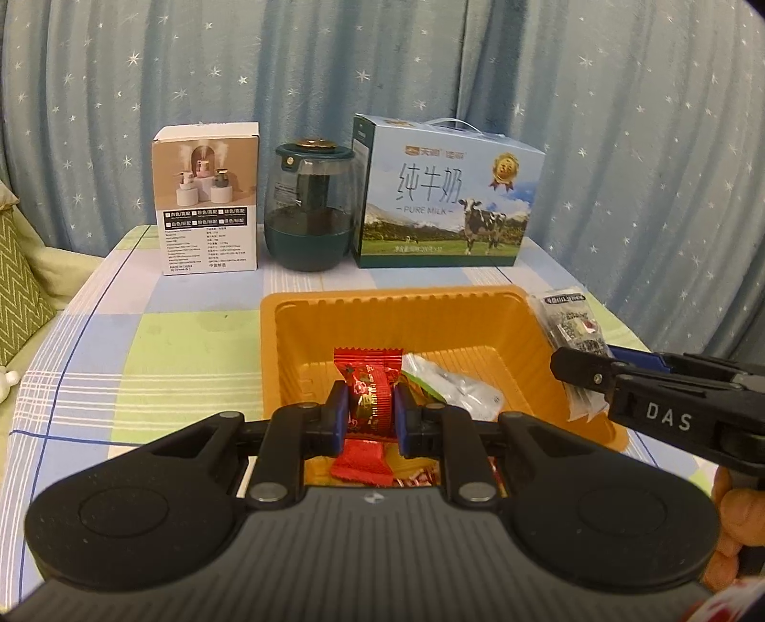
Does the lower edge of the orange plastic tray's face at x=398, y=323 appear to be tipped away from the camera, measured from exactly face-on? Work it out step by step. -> Normal (right, down, forward): [0.28, 0.45, -0.85]
Result: Yes
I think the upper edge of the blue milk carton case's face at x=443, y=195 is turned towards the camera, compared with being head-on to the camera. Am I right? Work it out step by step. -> Normal (right, down, forward): [0.27, 0.57, -0.78]
Result: Yes
